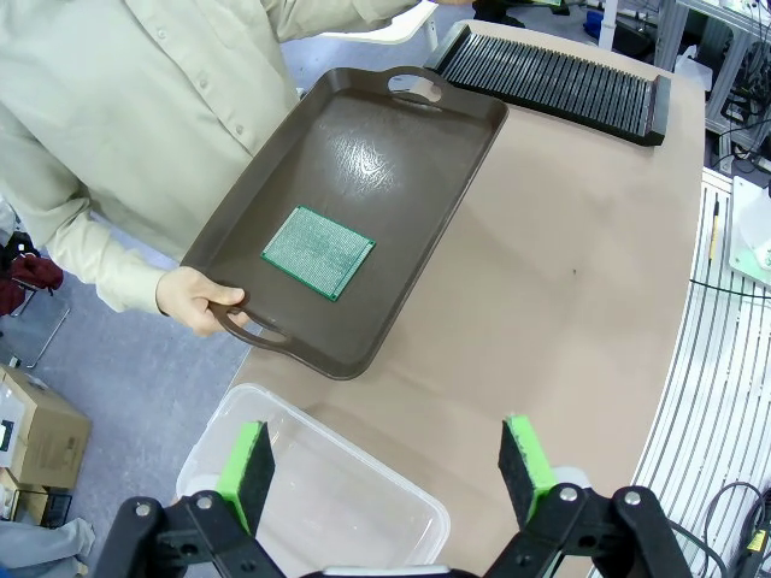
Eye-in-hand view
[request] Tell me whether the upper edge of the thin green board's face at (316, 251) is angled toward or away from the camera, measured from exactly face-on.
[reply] Away.
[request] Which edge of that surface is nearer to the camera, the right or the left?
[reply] Right.
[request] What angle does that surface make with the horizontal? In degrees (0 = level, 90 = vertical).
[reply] 5 degrees.
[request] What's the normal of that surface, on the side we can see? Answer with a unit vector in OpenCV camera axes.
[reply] (-0.26, -0.36, -0.90)
